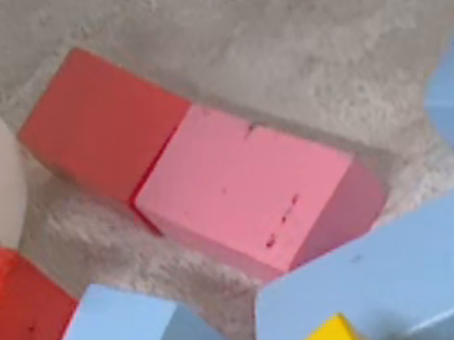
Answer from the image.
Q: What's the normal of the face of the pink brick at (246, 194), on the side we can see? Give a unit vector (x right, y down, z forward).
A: x=-0.60, y=-0.53, z=-0.61
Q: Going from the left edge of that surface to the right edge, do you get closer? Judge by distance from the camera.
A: yes
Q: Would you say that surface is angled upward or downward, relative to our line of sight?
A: up
